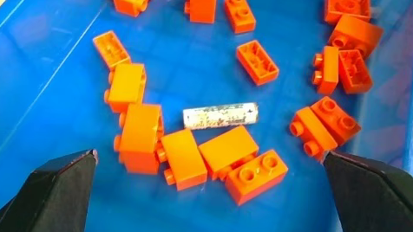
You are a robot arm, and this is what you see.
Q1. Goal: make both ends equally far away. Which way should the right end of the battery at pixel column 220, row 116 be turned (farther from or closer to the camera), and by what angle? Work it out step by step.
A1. Ends: right column 257, row 112; left column 183, row 120
Axis, left to right (right, down, forward): x=0.99, y=-0.11, z=0.04
Result: Turn it 4 degrees closer to the camera.

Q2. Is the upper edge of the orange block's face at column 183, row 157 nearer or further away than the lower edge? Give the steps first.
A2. Normal (right, down, forward): x=0.03, y=-0.51, z=-0.86
Result: Further away.

